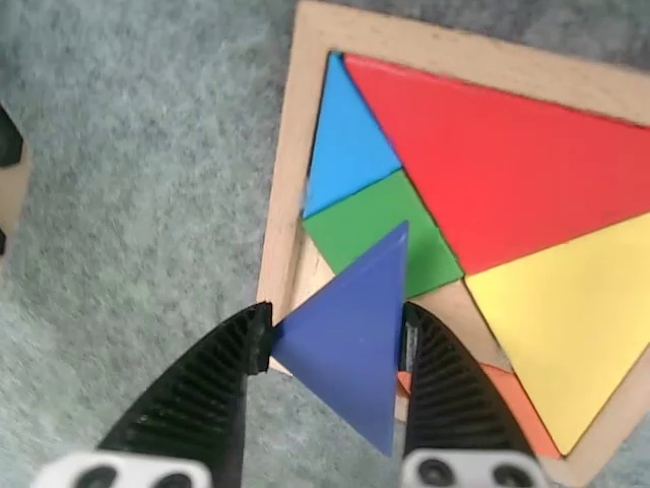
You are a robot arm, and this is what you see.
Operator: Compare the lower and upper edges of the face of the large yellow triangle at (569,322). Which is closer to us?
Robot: Upper
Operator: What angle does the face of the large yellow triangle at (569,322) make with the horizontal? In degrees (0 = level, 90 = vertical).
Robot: 3 deg
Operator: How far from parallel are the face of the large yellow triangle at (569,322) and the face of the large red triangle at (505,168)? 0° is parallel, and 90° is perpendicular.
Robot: 2 deg
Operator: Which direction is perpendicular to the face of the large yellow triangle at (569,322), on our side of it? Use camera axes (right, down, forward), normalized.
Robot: (-0.28, 0.46, -0.84)
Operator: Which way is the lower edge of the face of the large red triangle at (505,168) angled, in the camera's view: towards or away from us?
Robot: Away
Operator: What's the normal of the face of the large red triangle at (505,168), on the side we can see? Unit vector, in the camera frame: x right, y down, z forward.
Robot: (-0.25, 0.48, -0.84)
